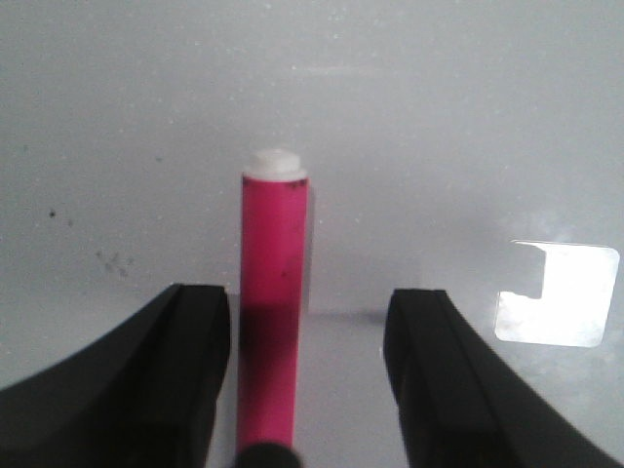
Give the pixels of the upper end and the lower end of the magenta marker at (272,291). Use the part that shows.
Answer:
(279,149) and (264,449)
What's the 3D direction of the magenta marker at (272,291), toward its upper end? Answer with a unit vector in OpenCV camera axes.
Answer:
x=0.07, y=-0.95, z=-0.32
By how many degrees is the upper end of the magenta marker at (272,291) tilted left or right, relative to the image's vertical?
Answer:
Right by 3°
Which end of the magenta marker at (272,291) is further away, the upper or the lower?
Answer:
Lower
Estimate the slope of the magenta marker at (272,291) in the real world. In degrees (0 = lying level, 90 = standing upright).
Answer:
2°
